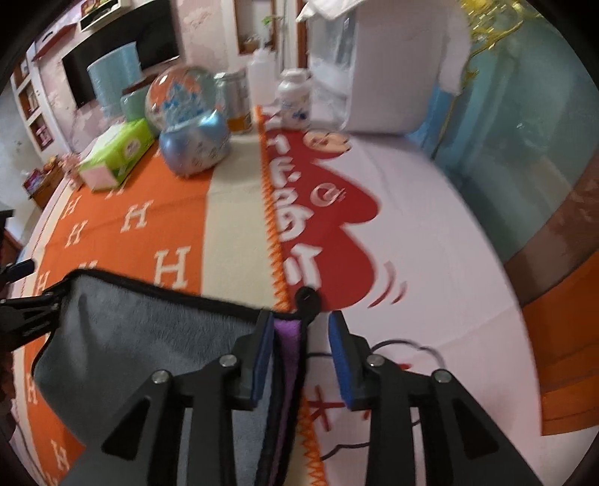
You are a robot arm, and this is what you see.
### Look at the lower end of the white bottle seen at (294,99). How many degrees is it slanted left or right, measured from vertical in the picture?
right by 3°

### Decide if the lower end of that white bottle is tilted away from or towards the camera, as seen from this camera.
away

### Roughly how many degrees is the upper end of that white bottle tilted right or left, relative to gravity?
left by 2°

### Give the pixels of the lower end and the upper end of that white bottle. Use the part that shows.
(296,130) and (293,68)

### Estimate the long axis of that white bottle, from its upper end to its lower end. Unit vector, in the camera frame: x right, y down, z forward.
[0.04, 0.66, 0.75]

